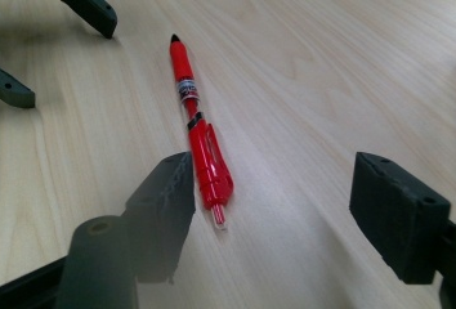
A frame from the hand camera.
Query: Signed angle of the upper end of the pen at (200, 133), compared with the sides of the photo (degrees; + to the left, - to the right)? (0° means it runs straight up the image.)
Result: 16
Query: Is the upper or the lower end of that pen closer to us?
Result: Lower
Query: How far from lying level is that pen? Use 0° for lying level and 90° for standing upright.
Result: 2 deg
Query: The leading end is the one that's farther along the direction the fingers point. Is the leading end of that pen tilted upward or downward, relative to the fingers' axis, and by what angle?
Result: 40 deg up
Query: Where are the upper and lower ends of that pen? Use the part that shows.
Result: (172, 35) and (226, 223)
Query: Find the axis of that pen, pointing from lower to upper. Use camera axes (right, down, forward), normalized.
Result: x=-0.27, y=-0.80, z=0.54
